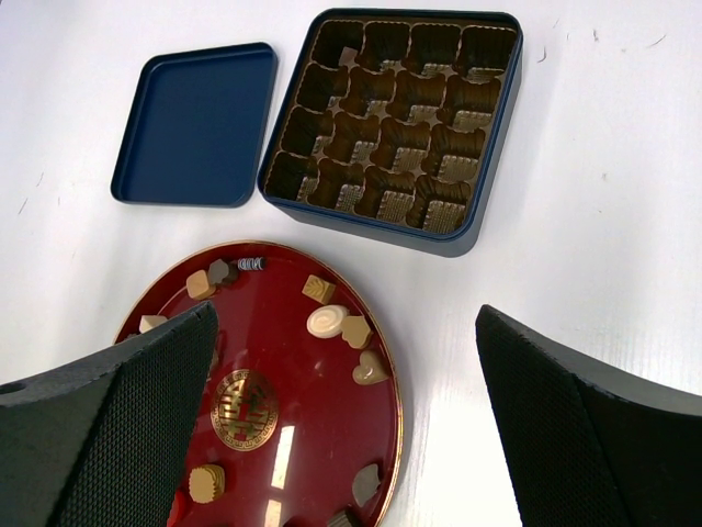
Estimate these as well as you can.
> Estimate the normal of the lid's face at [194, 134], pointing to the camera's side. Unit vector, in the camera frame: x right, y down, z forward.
[-0.33, -0.21, -0.92]
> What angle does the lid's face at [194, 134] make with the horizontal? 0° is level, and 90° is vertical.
1 degree
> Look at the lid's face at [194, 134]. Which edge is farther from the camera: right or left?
left
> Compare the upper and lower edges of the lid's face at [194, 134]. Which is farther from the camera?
upper
